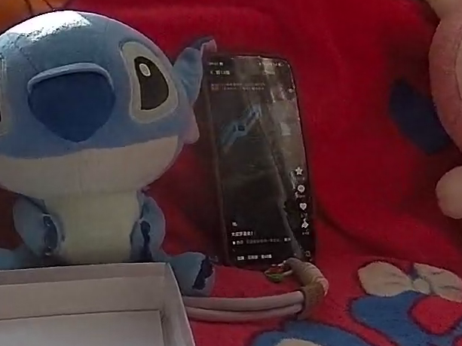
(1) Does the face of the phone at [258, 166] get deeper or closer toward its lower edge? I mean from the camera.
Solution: closer
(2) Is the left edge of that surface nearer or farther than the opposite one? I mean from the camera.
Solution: nearer
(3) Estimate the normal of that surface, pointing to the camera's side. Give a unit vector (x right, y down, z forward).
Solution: (0.27, -0.13, -0.96)
